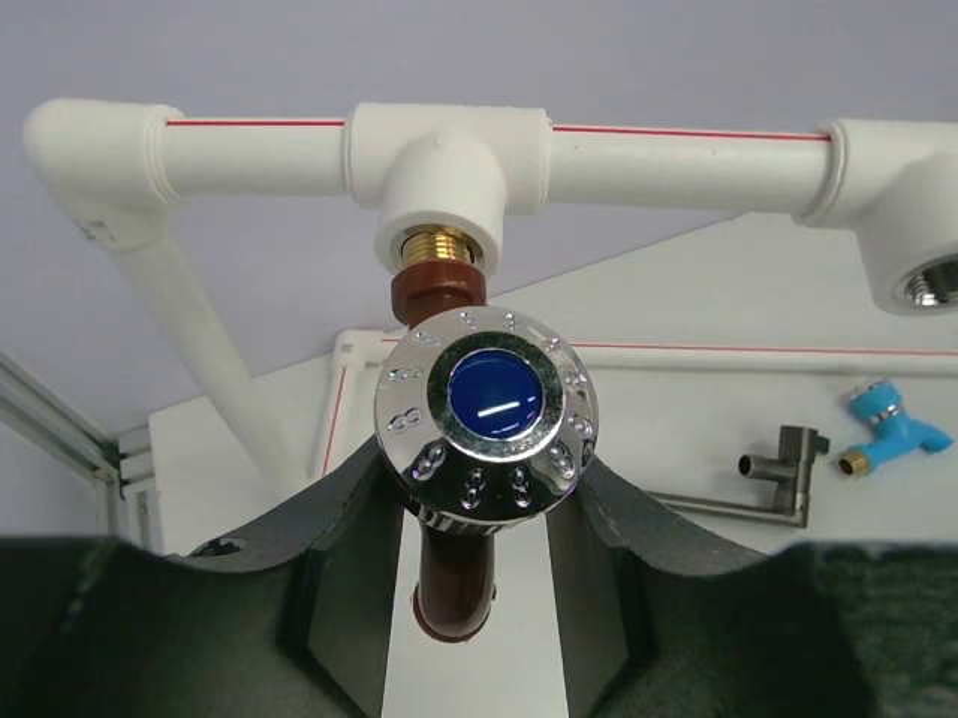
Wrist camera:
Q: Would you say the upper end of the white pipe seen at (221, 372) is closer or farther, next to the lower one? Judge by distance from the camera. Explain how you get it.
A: Ends: upper (141, 240); lower (294, 493)
Axis, lower to upper (right, down, forward): [0.02, -0.58, -0.82]
Result: Closer.
